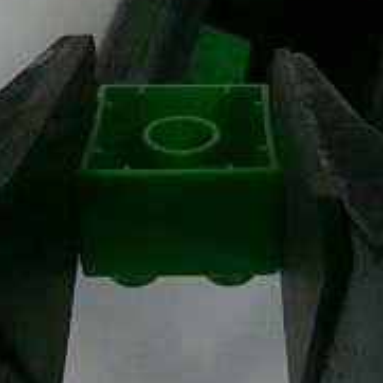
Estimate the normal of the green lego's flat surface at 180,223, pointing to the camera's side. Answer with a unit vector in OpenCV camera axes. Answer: x=-0.05, y=0.54, z=-0.84
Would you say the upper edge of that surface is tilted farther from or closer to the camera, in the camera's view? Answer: Closer.
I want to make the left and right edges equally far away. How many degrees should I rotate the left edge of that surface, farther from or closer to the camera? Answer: Turn it closer to the camera by 4°.
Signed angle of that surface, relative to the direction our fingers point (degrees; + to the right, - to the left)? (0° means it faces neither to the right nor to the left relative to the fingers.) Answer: -1
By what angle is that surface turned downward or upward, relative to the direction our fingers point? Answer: Up by 33°.
